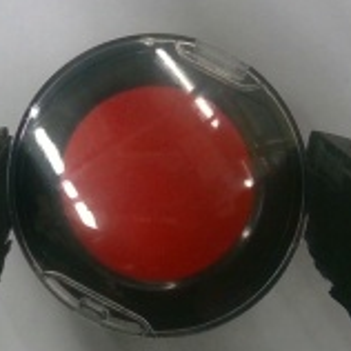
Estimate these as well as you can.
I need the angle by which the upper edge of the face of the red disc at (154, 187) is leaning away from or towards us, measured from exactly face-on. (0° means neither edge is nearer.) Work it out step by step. Normal (right, down, forward): x=0.16, y=-0.05, z=-0.99
Result: 1° away
